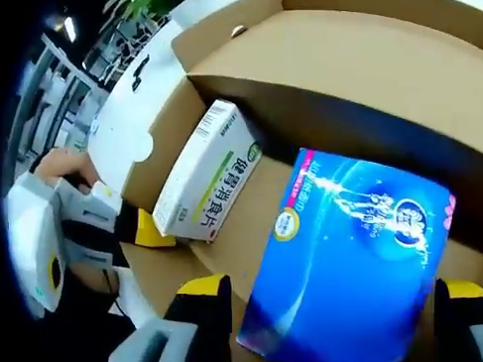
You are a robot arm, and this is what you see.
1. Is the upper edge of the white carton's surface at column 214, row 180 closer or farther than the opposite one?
Closer.
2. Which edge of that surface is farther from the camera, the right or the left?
The right edge.
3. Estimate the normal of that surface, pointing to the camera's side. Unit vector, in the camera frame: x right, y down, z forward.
[0.63, 0.40, -0.67]
